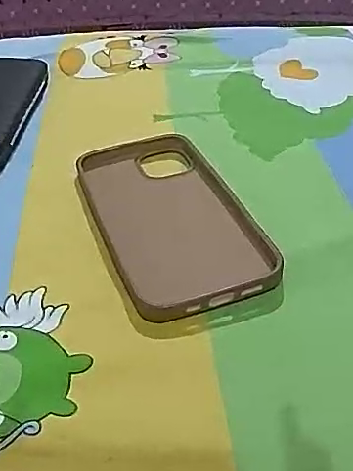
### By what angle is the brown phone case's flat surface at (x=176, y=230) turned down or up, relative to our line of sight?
up by 52 degrees

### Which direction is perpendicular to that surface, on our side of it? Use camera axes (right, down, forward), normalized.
[-0.02, -0.79, -0.62]

